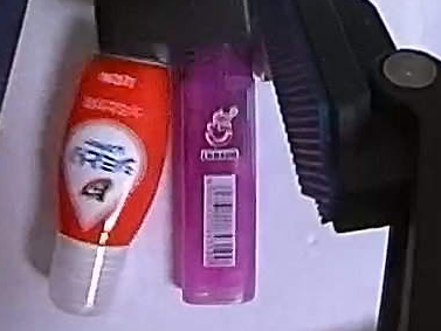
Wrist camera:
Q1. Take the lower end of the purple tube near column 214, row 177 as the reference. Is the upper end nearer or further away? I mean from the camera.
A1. nearer

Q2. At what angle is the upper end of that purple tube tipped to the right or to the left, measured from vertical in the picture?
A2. 2 deg left

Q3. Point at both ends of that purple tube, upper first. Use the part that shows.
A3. column 209, row 47 and column 218, row 304

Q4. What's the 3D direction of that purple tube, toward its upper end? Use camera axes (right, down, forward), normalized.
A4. x=-0.05, y=-0.99, z=-0.12

